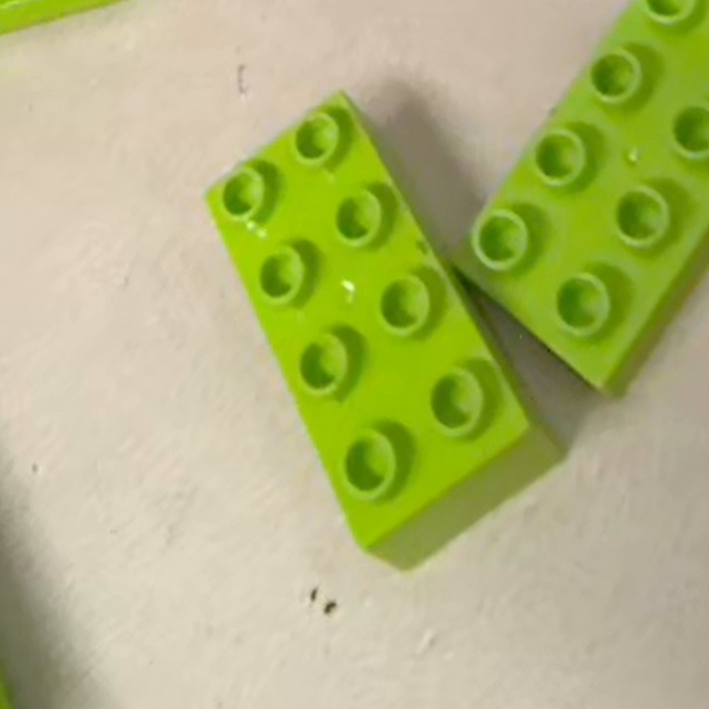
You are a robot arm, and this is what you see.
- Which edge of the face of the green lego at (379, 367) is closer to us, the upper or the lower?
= the lower edge
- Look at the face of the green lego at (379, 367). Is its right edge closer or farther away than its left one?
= closer
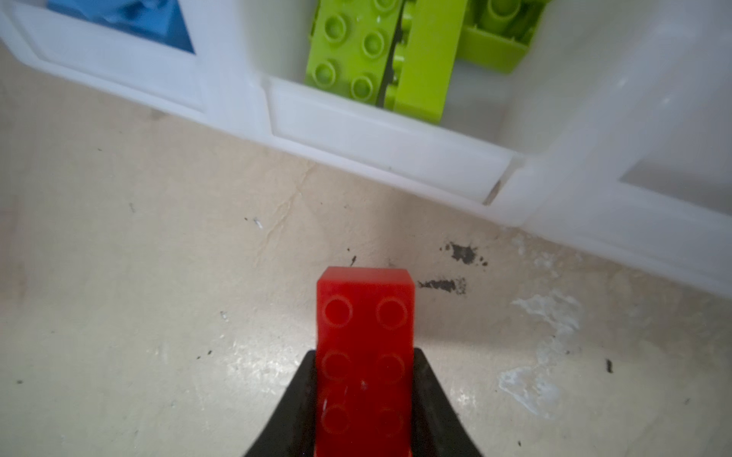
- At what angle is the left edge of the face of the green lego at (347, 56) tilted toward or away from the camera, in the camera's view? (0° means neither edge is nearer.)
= toward the camera by 3°
